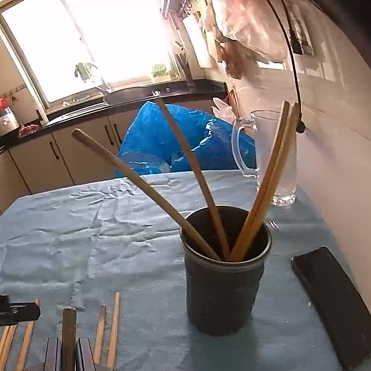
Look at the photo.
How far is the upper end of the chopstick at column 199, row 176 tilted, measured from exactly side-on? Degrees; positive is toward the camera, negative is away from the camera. -6
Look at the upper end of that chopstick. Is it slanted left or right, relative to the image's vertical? Left
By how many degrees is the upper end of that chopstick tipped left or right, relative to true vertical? 21 degrees left
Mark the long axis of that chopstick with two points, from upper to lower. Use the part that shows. column 157, row 98 and column 229, row 259
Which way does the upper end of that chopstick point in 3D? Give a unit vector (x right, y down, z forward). x=-0.38, y=-0.92, z=0.09
